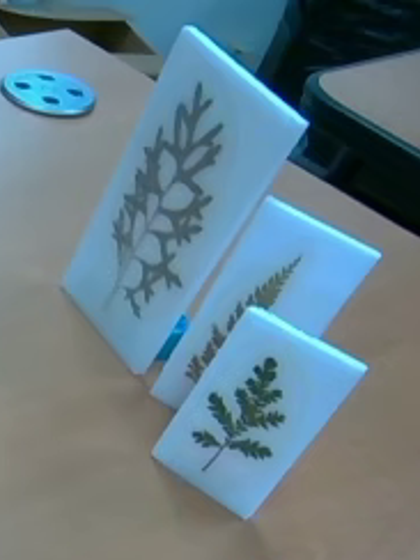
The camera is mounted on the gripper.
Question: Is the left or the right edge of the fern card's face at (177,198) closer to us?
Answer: right

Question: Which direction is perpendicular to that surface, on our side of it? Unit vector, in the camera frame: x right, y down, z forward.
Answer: x=-0.67, y=-0.04, z=-0.74

